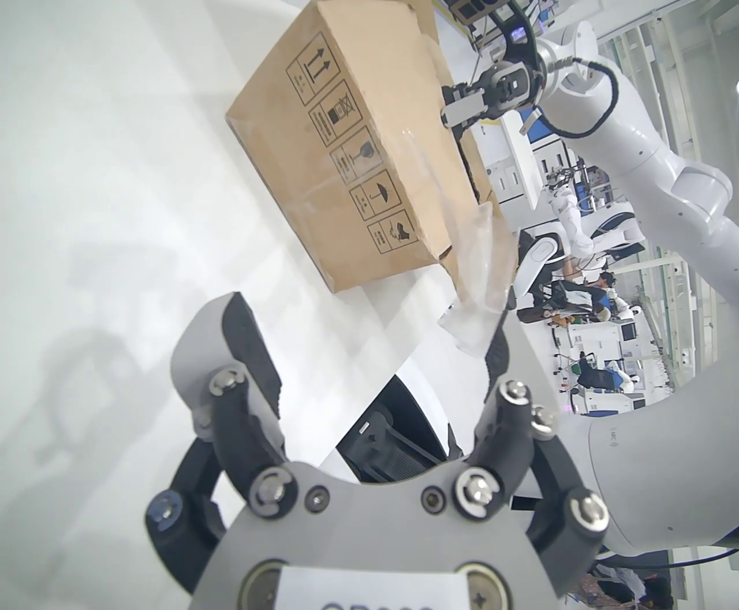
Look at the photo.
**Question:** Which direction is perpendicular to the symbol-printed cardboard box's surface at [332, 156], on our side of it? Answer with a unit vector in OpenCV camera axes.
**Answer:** [-0.49, 0.53, -0.69]

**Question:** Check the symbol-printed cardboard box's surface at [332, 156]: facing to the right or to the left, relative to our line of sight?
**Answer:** Left.

